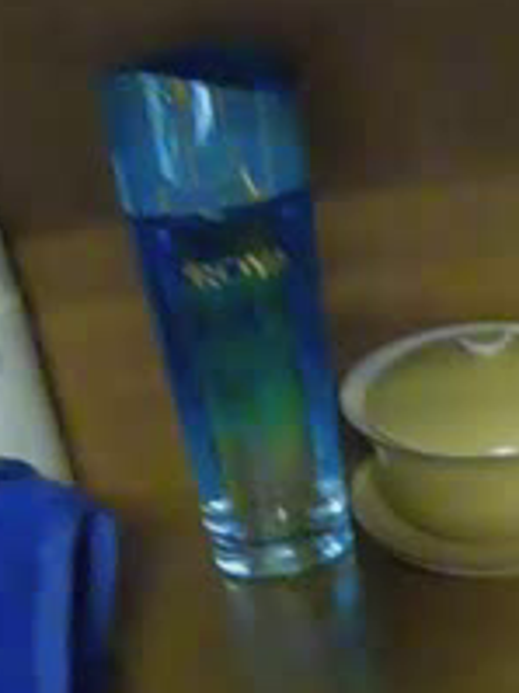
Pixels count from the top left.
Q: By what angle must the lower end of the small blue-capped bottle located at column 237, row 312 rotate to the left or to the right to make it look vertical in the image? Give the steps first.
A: Ends: lower column 287, row 575; upper column 193, row 49
Result: Turn it 10 degrees left.
